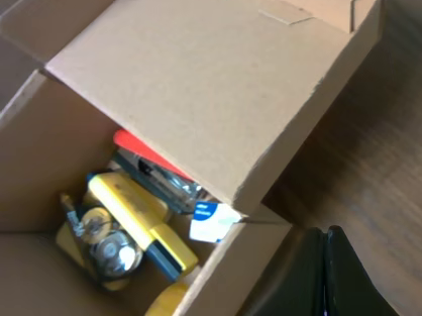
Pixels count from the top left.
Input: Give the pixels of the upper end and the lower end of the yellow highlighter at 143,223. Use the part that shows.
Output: 100,169 and 186,274
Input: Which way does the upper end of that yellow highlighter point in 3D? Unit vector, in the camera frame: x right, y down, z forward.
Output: (-0.61, -0.63, 0.48)
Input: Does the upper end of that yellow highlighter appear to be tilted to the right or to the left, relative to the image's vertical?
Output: left
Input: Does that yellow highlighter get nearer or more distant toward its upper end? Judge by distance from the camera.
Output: more distant
